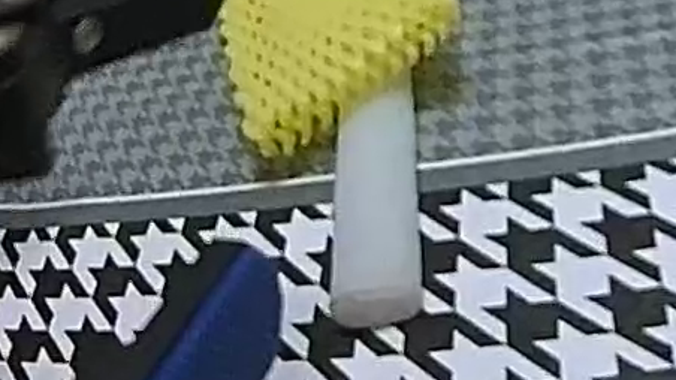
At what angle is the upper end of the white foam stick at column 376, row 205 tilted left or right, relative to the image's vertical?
1° left
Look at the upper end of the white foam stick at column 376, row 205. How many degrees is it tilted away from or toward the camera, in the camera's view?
44° away from the camera
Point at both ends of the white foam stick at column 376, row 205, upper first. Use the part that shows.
column 376, row 81 and column 380, row 327
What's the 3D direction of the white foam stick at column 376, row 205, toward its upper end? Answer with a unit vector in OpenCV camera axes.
[0.04, -0.72, 0.70]
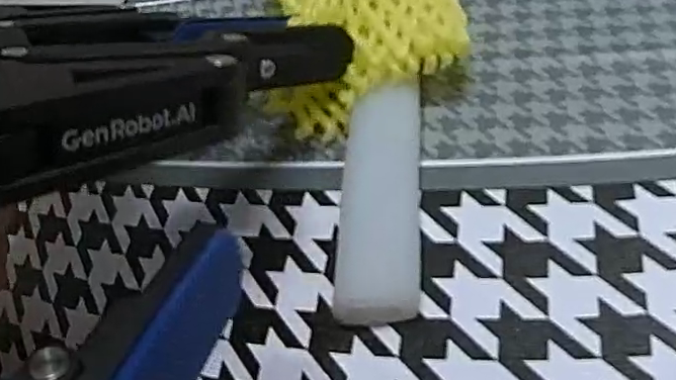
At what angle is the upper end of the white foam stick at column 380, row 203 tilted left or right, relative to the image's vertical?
3° right
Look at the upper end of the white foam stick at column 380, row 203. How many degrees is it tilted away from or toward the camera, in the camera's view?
36° away from the camera
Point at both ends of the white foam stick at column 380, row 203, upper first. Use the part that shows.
column 388, row 80 and column 375, row 326
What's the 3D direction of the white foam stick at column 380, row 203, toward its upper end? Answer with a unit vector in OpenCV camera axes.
[0.10, -0.81, 0.58]
